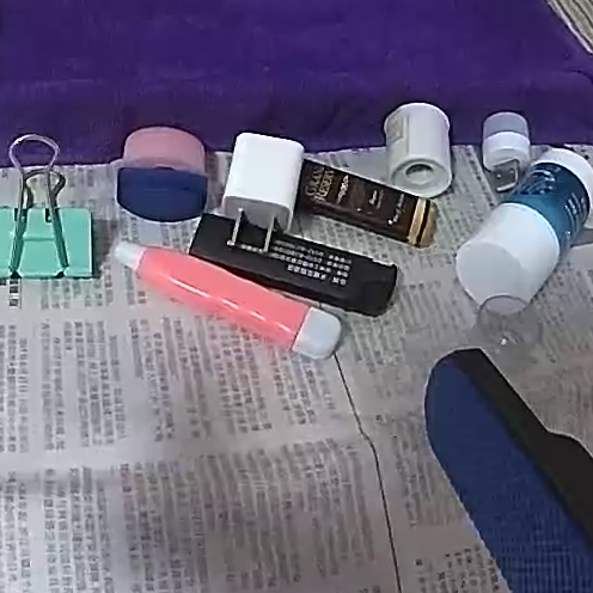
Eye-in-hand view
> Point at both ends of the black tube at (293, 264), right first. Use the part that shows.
(393, 298) and (192, 230)
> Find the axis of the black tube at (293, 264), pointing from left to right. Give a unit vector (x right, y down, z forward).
x=0.94, y=0.33, z=0.04
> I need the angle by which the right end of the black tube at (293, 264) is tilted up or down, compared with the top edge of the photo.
Down by 19 degrees
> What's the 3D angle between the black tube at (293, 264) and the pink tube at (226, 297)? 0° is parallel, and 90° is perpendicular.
7 degrees
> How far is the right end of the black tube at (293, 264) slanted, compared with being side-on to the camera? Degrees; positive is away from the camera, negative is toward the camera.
1
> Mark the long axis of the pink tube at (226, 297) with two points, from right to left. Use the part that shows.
(338, 344) and (114, 247)
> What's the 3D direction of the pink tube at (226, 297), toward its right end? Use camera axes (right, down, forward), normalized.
x=0.92, y=0.39, z=-0.06
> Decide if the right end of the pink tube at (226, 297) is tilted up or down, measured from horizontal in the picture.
Down
